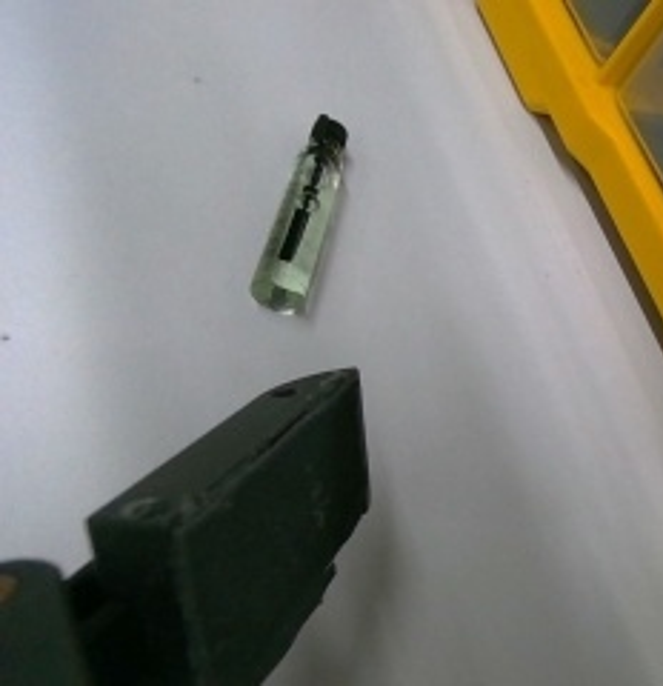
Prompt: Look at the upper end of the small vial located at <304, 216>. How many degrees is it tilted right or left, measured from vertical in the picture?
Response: 19 deg right

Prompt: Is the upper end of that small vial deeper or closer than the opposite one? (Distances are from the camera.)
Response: Deeper

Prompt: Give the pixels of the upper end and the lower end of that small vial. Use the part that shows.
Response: <336, 120> and <272, 310>

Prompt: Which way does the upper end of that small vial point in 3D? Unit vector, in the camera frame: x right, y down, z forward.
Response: [0.21, -0.86, 0.47]

